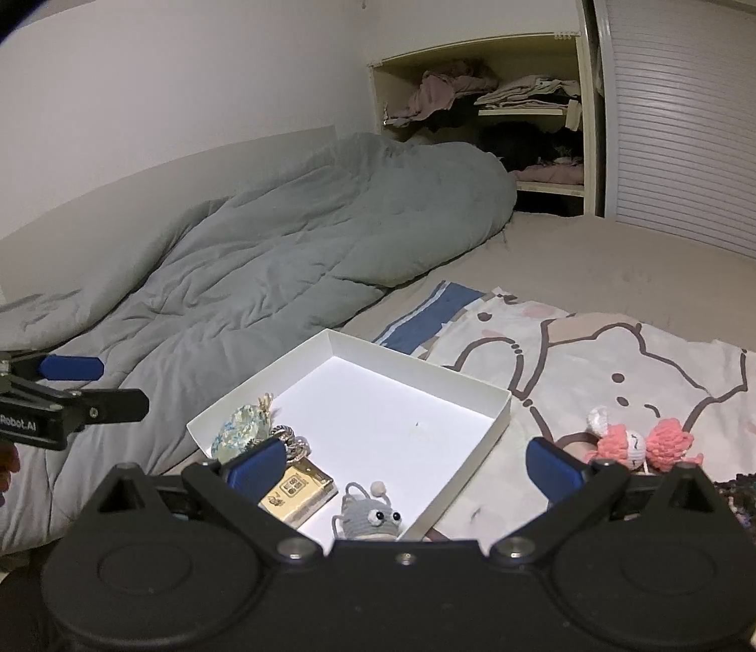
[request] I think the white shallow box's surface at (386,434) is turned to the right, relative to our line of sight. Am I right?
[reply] no
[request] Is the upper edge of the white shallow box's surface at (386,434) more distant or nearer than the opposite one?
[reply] more distant
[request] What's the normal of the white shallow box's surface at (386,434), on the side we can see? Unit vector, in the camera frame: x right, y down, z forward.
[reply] (-0.16, -0.85, -0.49)
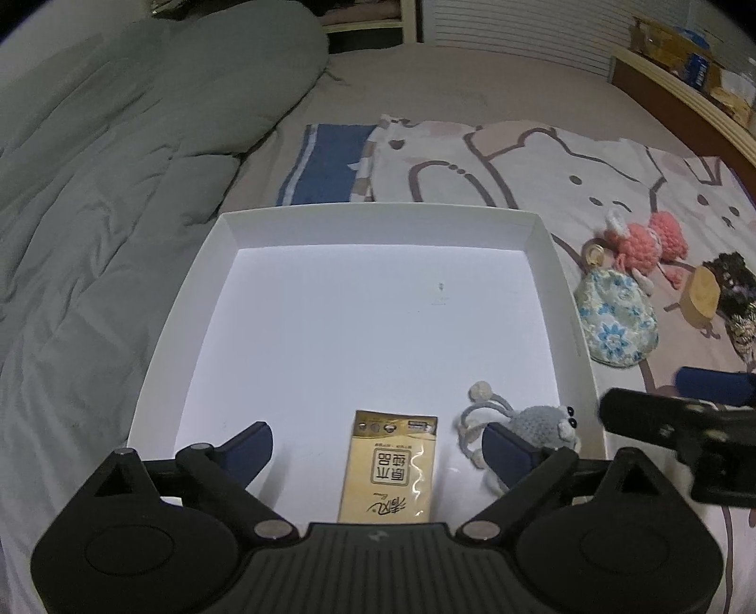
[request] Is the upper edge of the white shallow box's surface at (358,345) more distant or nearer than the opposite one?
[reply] more distant
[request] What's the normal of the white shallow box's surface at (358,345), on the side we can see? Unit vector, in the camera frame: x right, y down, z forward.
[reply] (-0.06, -0.60, -0.80)
